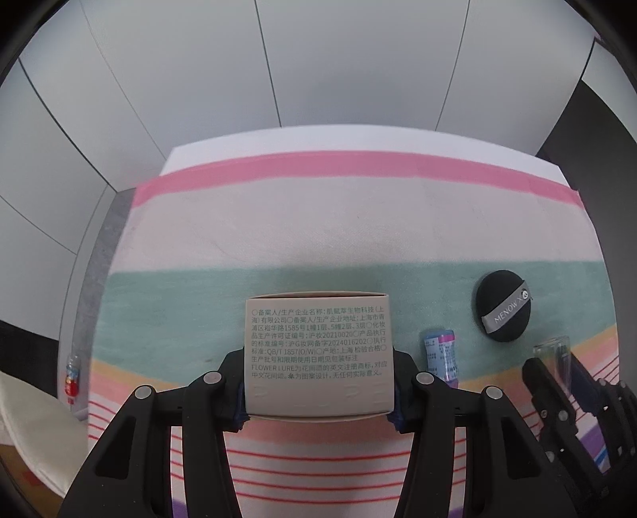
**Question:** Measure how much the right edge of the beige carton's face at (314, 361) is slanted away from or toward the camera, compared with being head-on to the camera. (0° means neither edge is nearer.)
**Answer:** 1° toward

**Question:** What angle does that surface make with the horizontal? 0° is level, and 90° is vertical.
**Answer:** 3°

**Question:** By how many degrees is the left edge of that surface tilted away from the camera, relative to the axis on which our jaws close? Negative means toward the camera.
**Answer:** 1

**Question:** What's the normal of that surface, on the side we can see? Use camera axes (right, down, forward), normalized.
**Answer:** x=0.00, y=-0.40, z=-0.91

